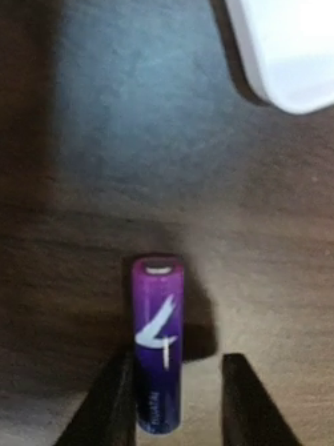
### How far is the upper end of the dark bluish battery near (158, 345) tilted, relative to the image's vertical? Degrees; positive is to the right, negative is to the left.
0

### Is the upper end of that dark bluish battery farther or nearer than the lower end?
Nearer

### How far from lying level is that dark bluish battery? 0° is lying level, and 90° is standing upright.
3°

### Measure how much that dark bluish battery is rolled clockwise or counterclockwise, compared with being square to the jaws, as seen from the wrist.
CW by 1°

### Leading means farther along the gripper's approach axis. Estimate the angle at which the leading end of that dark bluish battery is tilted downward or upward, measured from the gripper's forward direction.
Up by 73°

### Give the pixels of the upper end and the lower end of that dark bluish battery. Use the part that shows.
(158, 256) and (158, 434)

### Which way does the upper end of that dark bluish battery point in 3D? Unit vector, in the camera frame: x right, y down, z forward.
[0.01, -0.95, -0.31]

